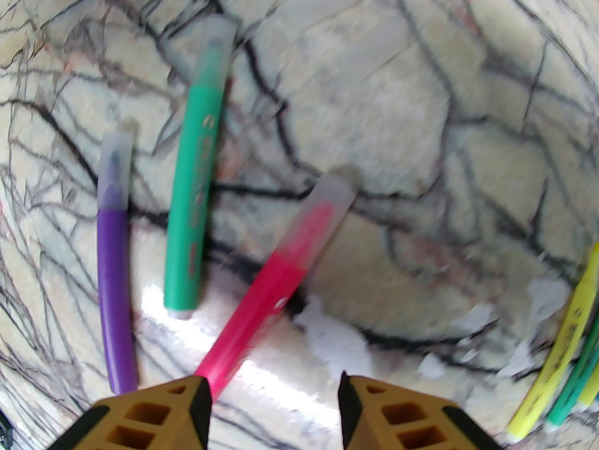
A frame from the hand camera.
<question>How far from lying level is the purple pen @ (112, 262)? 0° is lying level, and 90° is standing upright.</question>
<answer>1 deg</answer>
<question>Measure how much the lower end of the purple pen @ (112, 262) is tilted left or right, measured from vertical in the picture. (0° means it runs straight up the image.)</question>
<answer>2 deg right</answer>
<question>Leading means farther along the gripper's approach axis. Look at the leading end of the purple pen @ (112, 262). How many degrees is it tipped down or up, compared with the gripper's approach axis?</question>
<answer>60 deg up</answer>
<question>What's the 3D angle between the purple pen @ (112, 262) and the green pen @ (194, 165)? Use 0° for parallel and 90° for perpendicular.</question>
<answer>5 deg</answer>
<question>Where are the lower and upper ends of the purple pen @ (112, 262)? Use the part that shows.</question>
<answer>(127, 394) and (119, 128)</answer>
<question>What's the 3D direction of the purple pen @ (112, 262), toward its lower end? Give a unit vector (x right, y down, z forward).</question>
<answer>x=-0.01, y=1.00, z=0.00</answer>
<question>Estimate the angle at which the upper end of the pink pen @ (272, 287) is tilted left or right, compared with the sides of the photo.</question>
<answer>34 deg right</answer>
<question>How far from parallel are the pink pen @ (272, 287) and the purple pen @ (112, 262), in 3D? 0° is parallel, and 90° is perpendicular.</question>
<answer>33 deg</answer>
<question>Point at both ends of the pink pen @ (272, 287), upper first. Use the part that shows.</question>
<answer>(344, 178) and (199, 391)</answer>
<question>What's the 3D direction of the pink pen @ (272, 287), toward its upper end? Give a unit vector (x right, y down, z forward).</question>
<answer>x=0.55, y=-0.84, z=0.05</answer>
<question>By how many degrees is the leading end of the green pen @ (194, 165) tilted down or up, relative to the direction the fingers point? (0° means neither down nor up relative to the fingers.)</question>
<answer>60 deg up</answer>
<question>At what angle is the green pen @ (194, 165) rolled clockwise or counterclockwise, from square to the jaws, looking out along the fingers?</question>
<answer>8 deg clockwise</answer>
